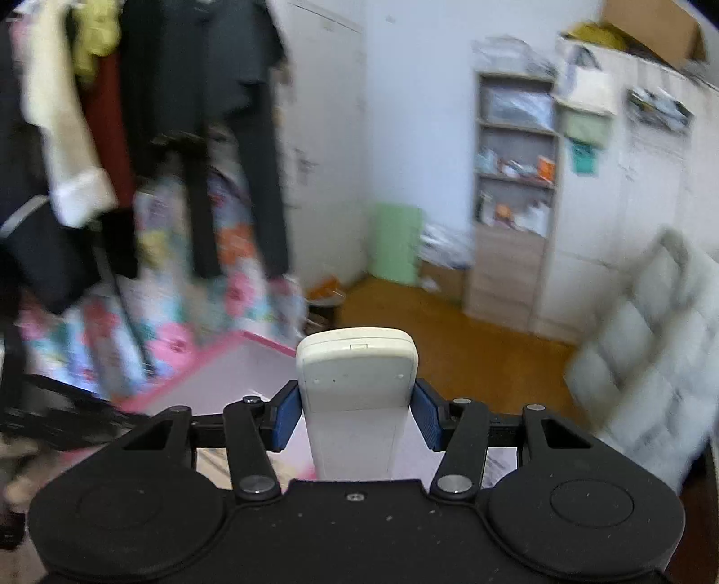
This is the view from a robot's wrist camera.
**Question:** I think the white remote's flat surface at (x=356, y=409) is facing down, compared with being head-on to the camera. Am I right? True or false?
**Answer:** True.

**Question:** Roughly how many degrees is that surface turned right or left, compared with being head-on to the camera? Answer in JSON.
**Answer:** {"direction": "right", "degrees": 3}

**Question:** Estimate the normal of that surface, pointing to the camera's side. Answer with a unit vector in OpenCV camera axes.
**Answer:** x=0.05, y=0.33, z=-0.94

